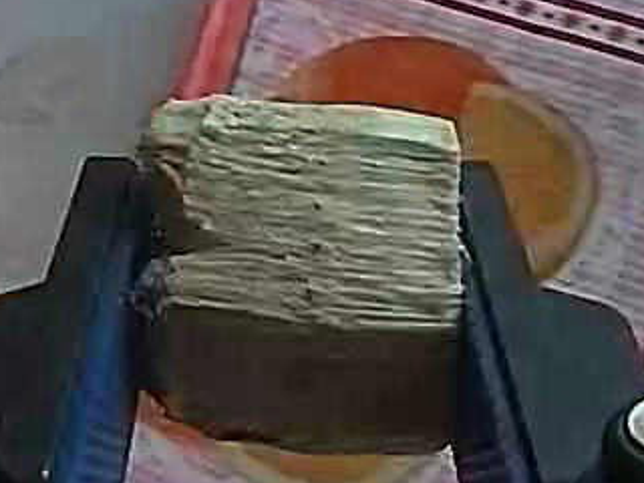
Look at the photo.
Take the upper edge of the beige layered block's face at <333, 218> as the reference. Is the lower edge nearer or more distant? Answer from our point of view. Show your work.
Normal (right, down, forward): (0.00, -0.37, -0.93)
Result: Nearer.

